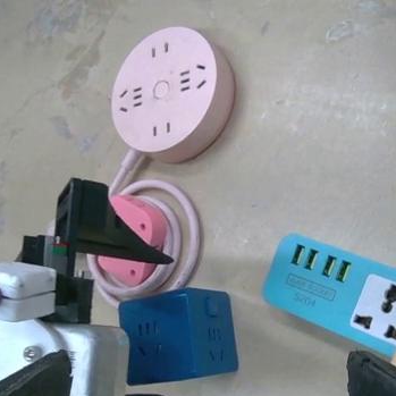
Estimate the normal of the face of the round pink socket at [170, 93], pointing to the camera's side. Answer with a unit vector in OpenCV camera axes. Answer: x=-0.52, y=-0.22, z=-0.83
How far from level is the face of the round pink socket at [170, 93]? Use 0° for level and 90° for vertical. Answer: 0 degrees.
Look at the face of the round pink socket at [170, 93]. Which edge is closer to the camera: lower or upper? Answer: The lower edge.
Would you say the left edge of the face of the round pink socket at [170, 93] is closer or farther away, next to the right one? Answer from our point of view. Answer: Farther away.
